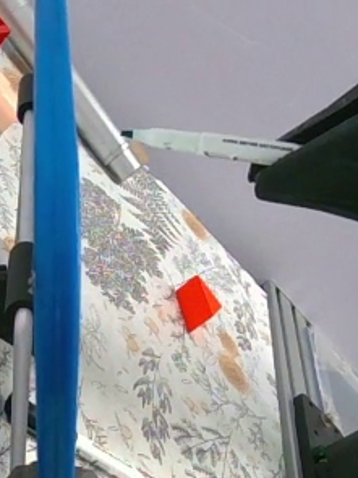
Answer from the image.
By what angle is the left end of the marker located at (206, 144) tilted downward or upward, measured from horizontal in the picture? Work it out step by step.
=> Ends: left (122, 133); right (294, 156)
Result: 8° up
